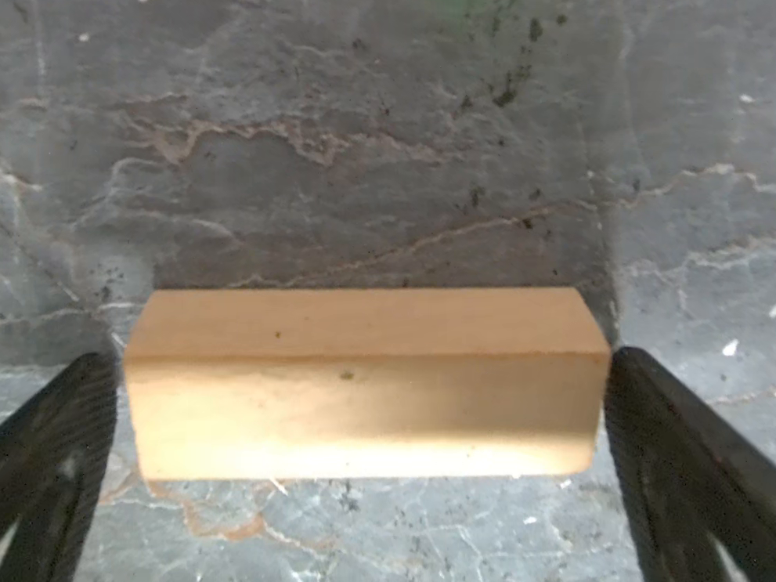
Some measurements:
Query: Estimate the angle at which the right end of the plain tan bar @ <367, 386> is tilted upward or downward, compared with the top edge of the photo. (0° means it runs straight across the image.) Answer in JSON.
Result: {"direction": "up", "degrees": 2}
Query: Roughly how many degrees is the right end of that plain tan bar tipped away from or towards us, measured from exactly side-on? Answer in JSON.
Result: {"direction": "away", "degrees": 1}
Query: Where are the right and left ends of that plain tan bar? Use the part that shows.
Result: <615, 375> and <117, 397>
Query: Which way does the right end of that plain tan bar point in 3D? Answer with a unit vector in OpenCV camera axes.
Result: [1.00, -0.04, 0.05]
